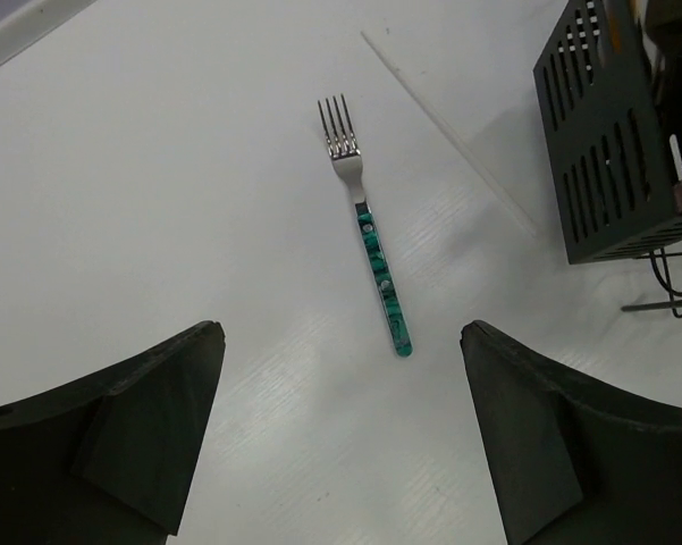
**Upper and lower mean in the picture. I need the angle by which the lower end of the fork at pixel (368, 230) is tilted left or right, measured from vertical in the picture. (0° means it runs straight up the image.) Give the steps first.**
Ends: lower (406, 356); upper (327, 98)
Result: Right by 17 degrees

